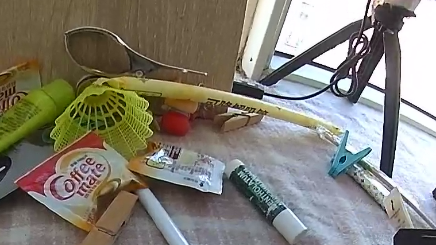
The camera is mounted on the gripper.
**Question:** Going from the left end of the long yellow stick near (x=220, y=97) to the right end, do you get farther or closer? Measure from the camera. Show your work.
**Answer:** Ends: right (x=341, y=134); left (x=95, y=82)
Axis, left to right (right, down, forward): x=0.82, y=0.12, z=0.57
Result: Farther.

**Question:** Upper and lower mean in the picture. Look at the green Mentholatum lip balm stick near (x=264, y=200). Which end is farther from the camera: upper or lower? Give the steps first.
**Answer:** Ends: upper (x=226, y=164); lower (x=300, y=237)
Axis, lower to upper (right, down, forward): x=-0.63, y=-0.52, z=0.57
Result: Upper.

